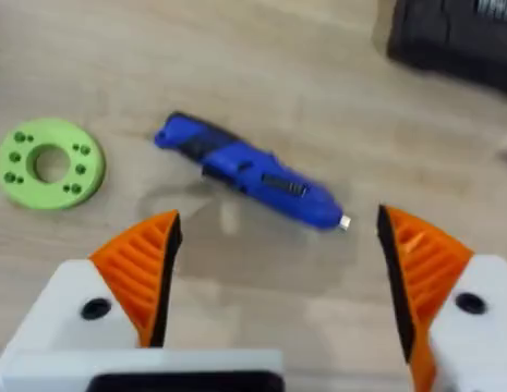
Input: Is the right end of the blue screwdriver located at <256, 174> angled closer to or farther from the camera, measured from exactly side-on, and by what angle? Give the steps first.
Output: Ends: right <347, 226>; left <163, 121>
Axis, left to right (right, down, forward): [0.87, 0.49, 0.04]
Result: farther from the camera by 1°
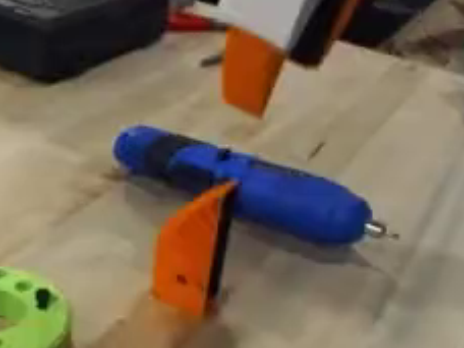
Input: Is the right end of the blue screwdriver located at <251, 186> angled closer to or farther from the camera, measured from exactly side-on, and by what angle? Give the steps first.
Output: Ends: right <387, 236>; left <117, 137>
Axis, left to right (right, down, forward): [0.87, 0.32, -0.36]
Result: closer to the camera by 20°
